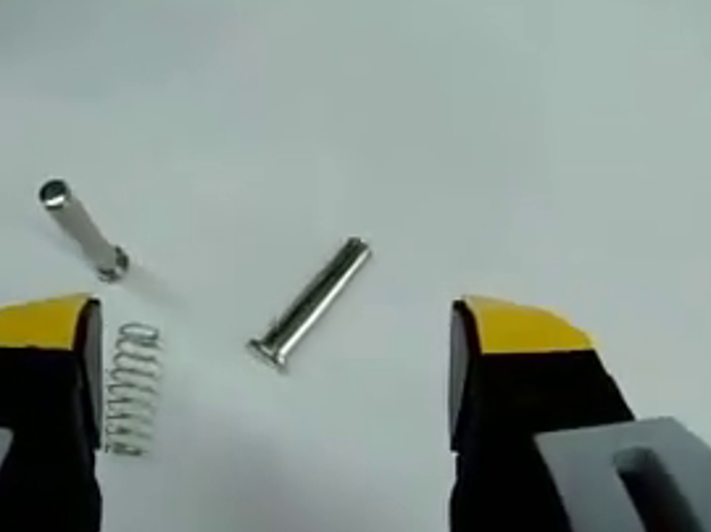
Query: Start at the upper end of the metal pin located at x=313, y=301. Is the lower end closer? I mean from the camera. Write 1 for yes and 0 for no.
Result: 1
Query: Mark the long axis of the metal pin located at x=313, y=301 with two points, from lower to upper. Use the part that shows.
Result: x=261, y=359 and x=363, y=242
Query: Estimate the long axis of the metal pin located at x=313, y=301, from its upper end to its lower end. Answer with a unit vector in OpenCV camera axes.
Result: (-0.59, 0.74, -0.31)
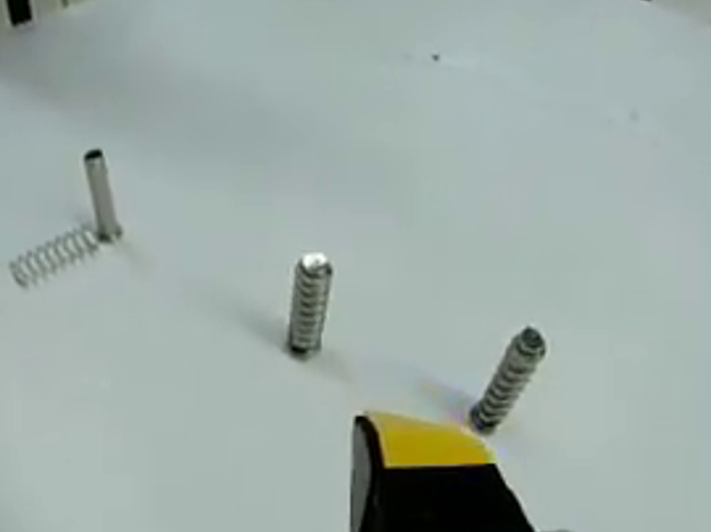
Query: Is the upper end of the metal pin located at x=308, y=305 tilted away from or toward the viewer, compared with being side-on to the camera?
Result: toward the viewer
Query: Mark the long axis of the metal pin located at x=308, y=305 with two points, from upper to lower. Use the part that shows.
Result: x=315, y=253 and x=301, y=357
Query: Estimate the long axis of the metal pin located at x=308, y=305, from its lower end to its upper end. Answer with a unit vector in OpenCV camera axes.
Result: (0.13, -0.80, -0.58)
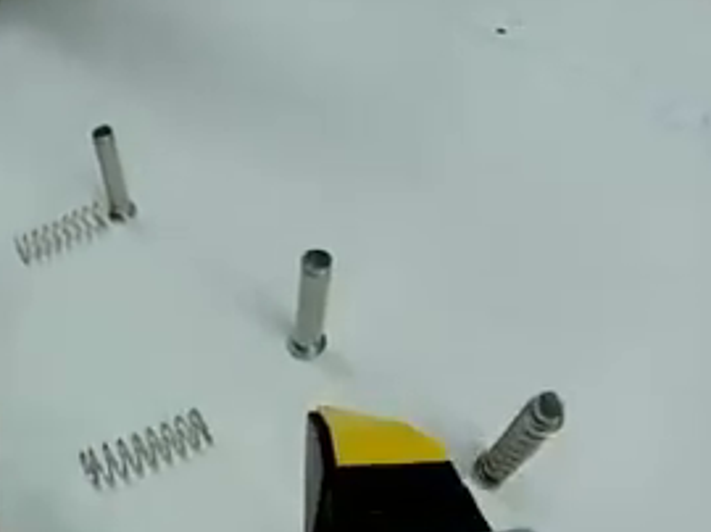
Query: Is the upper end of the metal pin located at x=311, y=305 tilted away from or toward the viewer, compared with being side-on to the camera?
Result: toward the viewer
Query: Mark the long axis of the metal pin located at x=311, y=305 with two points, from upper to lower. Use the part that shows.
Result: x=317, y=250 and x=305, y=359
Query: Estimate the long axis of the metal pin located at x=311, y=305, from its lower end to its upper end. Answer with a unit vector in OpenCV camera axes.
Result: (0.11, -0.65, -0.75)
